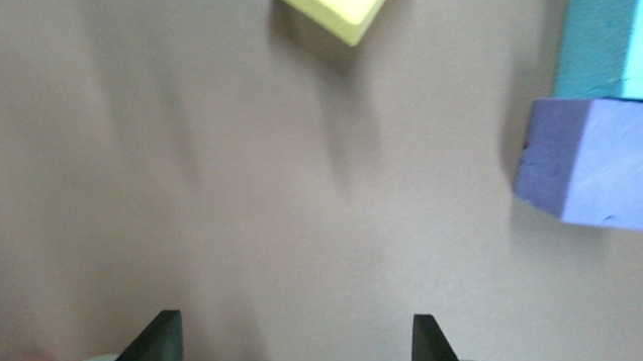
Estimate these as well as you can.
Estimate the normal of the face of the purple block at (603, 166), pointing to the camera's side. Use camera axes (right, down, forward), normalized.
x=-0.08, y=0.17, z=-0.98

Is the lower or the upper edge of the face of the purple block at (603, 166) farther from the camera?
The lower edge

